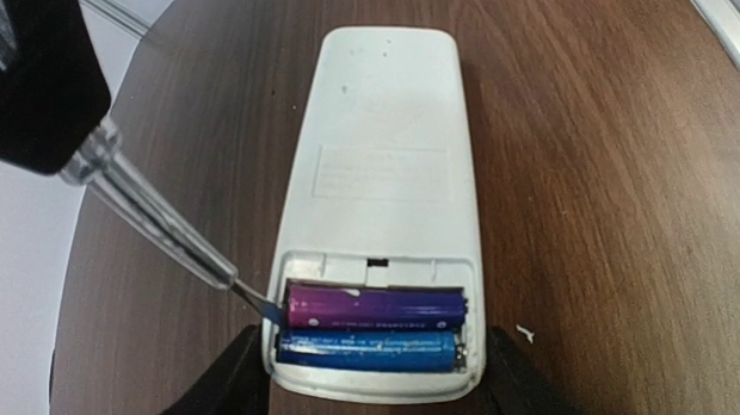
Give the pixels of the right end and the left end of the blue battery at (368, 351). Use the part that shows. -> (458, 350) and (278, 346)
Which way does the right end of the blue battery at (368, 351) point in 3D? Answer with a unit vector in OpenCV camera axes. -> (1.00, 0.02, -0.02)
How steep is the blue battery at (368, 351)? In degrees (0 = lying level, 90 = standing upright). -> 36 degrees
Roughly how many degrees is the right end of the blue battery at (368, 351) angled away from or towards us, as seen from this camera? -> towards by 1 degree
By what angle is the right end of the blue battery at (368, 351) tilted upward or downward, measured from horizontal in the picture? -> down by 1 degree
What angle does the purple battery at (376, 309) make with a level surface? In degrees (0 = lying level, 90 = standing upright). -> 36 degrees
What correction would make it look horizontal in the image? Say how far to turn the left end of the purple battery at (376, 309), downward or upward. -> turn it down by 2 degrees
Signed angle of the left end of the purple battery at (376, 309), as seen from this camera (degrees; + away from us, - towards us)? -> 0
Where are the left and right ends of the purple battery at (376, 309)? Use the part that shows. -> (286, 303) and (466, 311)
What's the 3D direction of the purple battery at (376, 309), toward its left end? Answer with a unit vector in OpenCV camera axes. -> (-1.00, -0.04, 0.03)
